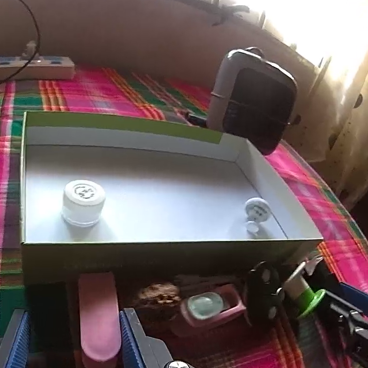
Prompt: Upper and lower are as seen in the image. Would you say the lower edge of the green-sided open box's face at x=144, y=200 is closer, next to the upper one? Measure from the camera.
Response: Yes.

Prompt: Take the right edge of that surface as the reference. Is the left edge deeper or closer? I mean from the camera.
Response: Closer.

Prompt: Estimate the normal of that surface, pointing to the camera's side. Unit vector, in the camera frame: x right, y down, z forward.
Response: (0.38, -0.76, -0.53)

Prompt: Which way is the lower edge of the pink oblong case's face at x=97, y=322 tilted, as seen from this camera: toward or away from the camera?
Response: Toward.

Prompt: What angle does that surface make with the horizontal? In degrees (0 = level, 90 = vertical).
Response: 12 degrees.

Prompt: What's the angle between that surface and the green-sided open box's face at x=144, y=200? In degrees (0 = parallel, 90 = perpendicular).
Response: 12 degrees.

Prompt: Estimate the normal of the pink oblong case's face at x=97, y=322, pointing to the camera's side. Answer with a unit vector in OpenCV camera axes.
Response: (0.21, -0.86, -0.46)

